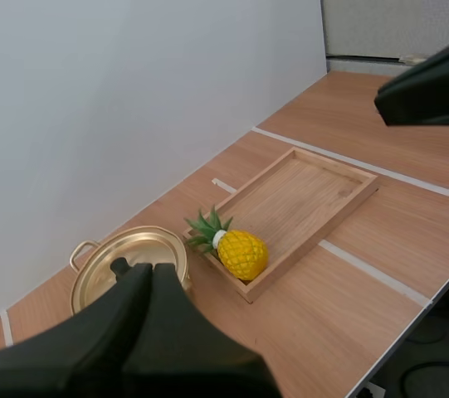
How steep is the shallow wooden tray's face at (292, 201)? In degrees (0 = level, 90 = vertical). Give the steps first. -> Normal (right, down, forward): (-0.27, -0.71, -0.65)
Up: (-0.27, -0.71, -0.65)
Result: 0 deg
